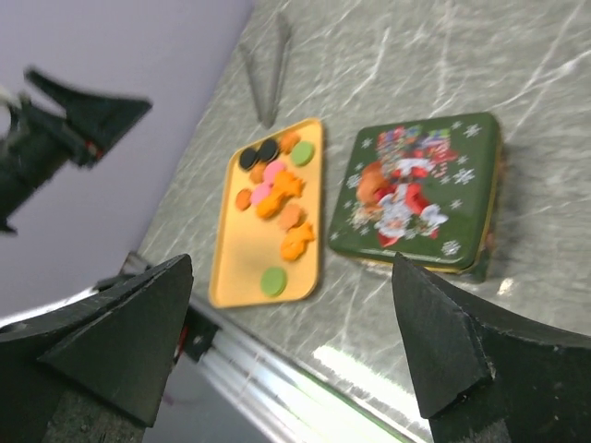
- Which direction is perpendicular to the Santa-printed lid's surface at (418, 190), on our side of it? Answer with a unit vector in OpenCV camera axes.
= x=-0.62, y=-0.37, z=-0.69
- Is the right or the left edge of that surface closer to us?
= Right
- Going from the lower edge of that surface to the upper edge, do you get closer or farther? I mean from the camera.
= Farther
